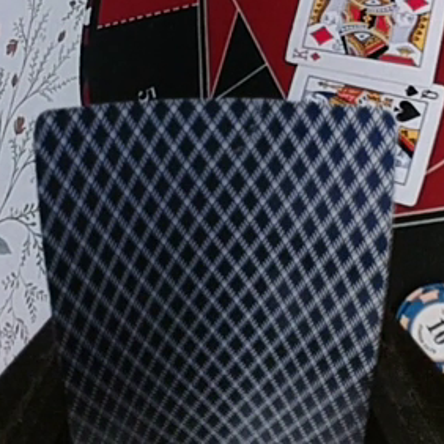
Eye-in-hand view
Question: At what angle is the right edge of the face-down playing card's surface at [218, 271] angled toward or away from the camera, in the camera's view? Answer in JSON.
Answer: {"direction": "none", "degrees": 0}

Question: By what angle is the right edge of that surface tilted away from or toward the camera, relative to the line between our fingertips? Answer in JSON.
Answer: {"direction": "away", "degrees": 1}

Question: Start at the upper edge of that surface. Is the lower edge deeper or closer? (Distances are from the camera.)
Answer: Deeper.

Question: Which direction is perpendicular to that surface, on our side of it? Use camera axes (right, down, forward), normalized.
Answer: [0.01, 0.29, -0.96]

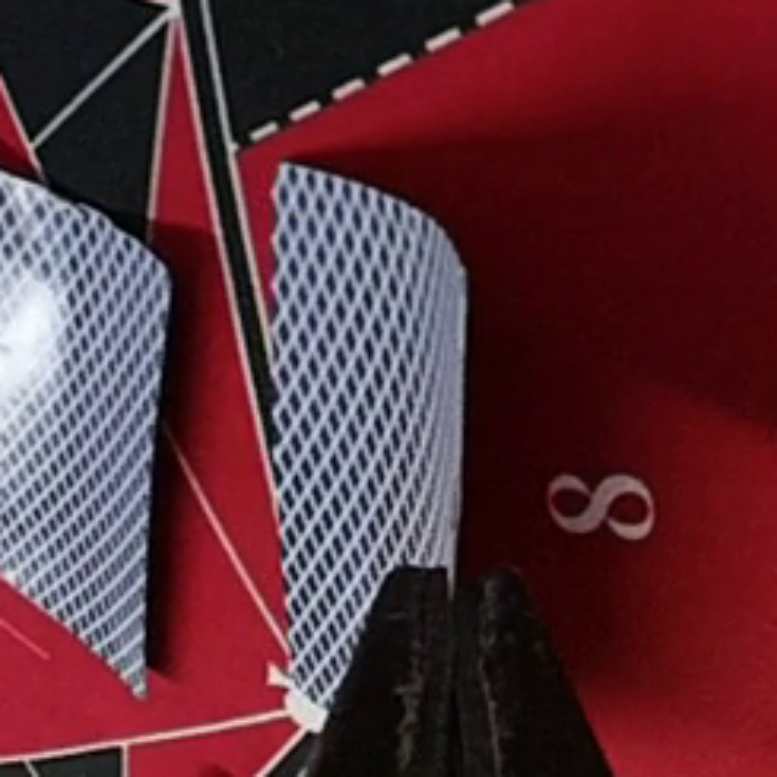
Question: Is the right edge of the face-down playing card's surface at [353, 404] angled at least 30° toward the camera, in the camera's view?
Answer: Yep.

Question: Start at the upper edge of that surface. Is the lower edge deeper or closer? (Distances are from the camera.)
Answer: Deeper.

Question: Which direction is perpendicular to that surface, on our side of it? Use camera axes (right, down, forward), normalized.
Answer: [-0.69, 0.22, -0.69]

